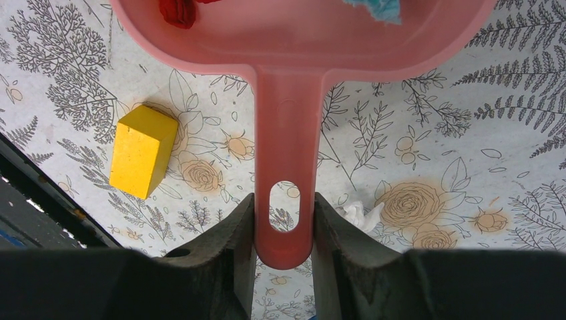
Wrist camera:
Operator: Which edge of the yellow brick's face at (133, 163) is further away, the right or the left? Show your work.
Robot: Normal (right, down, forward): [-0.13, 0.52, -0.85]
Result: left
